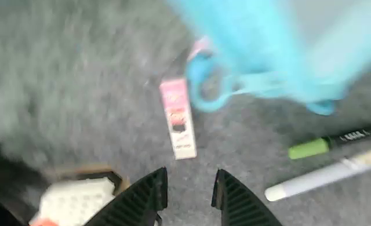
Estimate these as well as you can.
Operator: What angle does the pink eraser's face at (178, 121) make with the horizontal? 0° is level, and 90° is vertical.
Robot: 1°
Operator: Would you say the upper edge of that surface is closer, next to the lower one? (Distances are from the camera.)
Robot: yes
